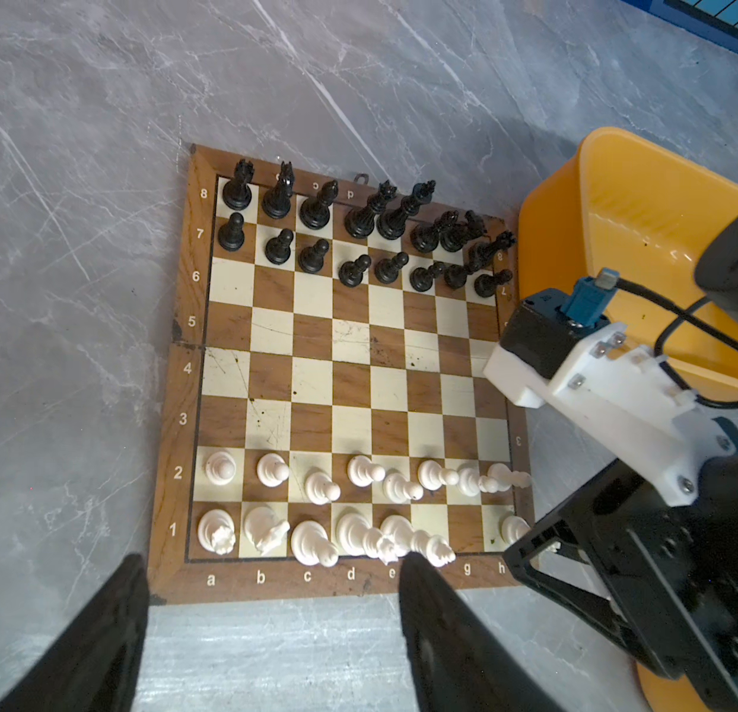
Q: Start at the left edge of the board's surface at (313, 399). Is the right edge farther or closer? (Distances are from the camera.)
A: Farther.
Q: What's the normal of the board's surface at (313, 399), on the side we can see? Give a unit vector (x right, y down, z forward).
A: (0.48, -0.21, -0.85)
